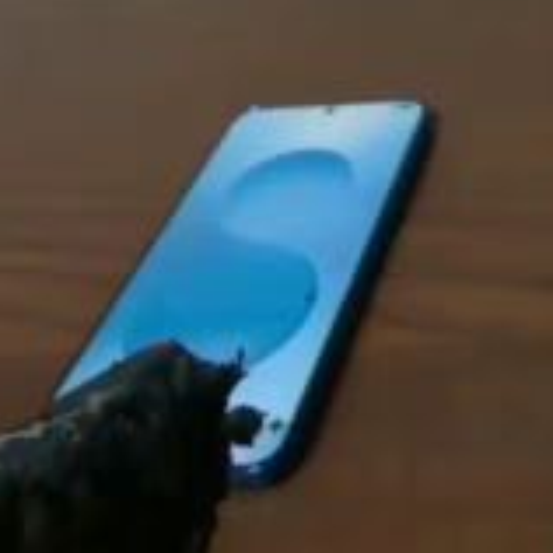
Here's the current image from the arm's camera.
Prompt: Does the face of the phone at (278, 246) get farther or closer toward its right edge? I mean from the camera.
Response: closer

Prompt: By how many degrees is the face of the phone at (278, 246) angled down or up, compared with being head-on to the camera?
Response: up by 48°

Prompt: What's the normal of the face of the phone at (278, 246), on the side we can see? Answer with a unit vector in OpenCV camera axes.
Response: [-0.29, -0.70, -0.65]

